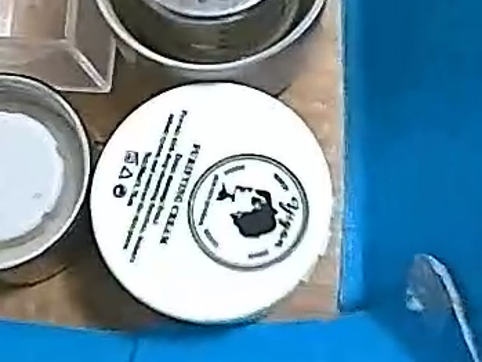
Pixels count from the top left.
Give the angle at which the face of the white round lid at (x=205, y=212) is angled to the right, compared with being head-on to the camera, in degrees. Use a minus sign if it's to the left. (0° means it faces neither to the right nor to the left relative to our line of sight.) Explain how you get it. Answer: Normal (right, down, forward): x=-0.07, y=-0.21, z=-0.98
Result: -6
